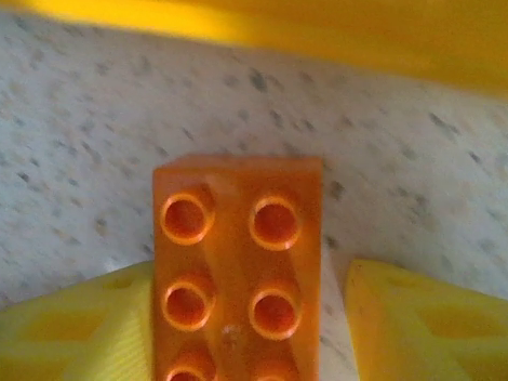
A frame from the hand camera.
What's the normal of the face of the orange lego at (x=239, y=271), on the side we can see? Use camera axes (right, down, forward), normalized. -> x=-0.07, y=0.21, z=-0.98
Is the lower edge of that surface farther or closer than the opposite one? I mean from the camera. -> farther
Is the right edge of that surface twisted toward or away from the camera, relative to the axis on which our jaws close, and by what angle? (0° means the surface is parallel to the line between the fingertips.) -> 4° toward the camera
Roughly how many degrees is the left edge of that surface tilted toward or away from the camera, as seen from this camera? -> 6° away from the camera
